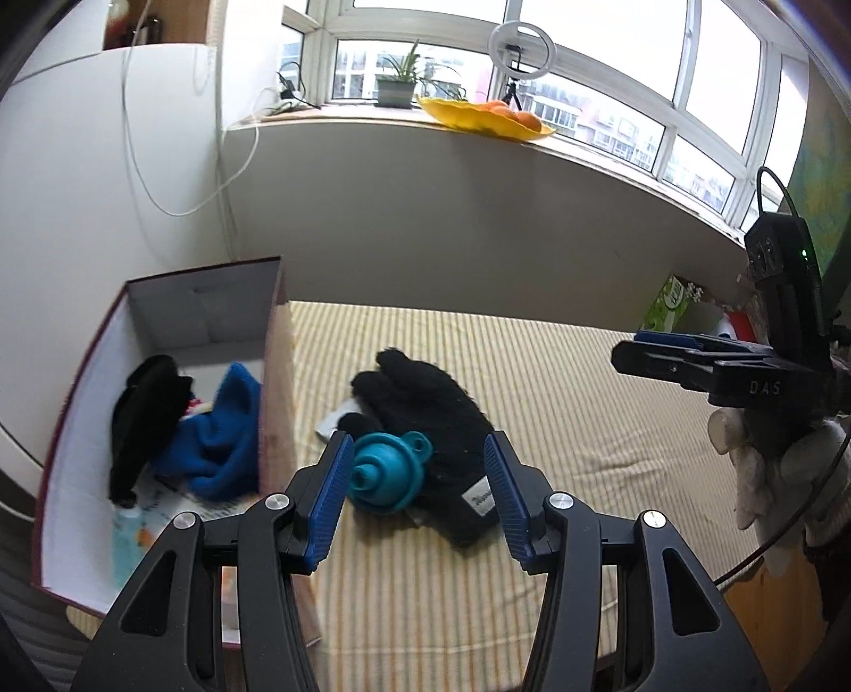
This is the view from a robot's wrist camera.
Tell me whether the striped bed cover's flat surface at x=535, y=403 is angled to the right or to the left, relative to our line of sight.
right

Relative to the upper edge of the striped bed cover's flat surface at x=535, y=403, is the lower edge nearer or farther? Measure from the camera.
nearer

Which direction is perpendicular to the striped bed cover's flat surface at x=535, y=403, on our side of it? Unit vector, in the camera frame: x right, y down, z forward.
x=0.14, y=-0.71, z=-0.69

